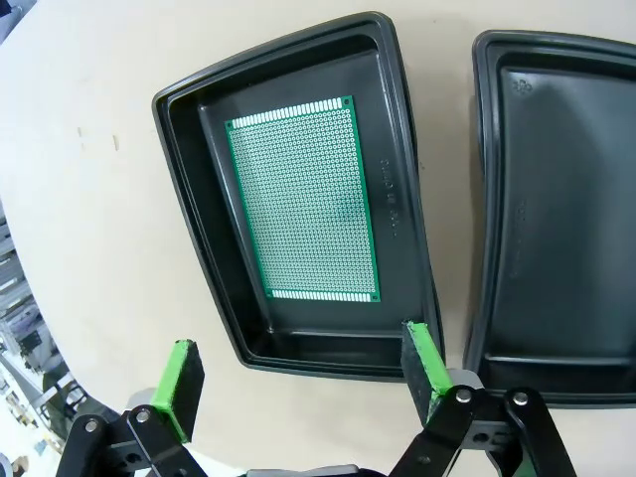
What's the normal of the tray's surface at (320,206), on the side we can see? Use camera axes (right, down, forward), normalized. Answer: (-0.37, 0.38, -0.85)
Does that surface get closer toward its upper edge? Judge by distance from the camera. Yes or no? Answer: yes
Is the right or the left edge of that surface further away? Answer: the left edge
